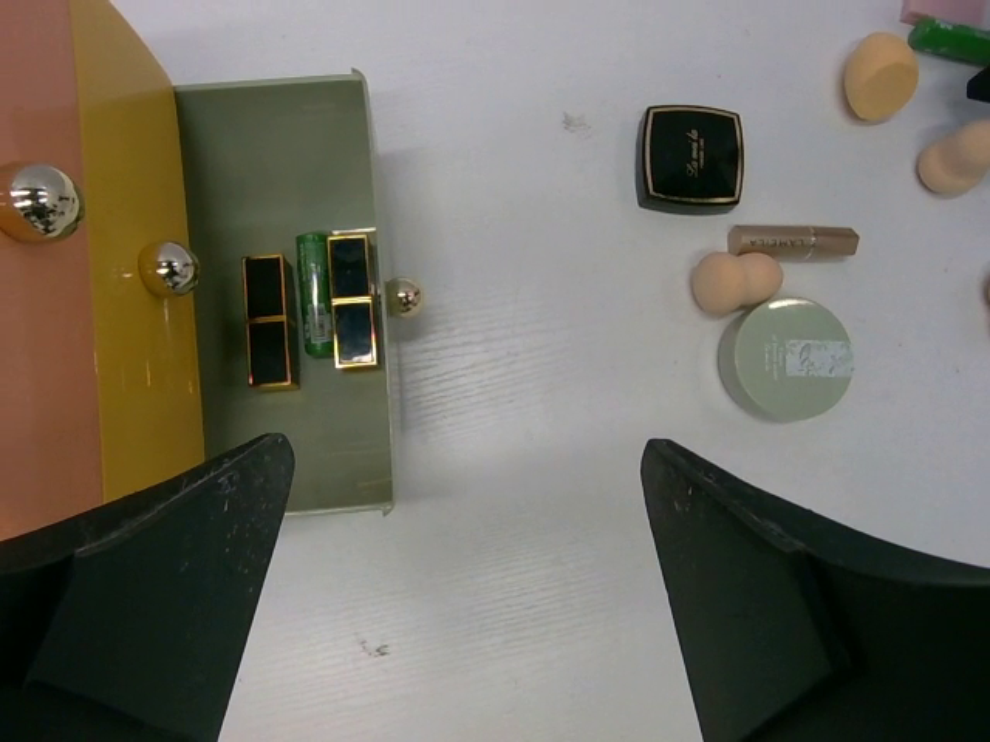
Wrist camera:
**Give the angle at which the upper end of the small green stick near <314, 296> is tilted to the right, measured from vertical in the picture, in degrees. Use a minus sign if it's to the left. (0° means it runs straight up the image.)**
-4

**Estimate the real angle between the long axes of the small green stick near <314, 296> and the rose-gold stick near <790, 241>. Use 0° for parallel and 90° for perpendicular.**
82 degrees

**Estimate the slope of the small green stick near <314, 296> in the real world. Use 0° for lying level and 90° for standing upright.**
4 degrees

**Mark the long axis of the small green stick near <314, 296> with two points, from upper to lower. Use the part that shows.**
<310, 232> and <319, 358>

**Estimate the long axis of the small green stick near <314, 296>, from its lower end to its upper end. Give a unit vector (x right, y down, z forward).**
[-0.08, -1.00, 0.03]

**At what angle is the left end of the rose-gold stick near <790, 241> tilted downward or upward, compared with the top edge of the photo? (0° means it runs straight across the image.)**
4 degrees up

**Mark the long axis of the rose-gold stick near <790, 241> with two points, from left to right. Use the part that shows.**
<728, 237> and <857, 246>

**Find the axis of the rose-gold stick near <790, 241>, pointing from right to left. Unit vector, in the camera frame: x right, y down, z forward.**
[-1.00, -0.05, -0.04]

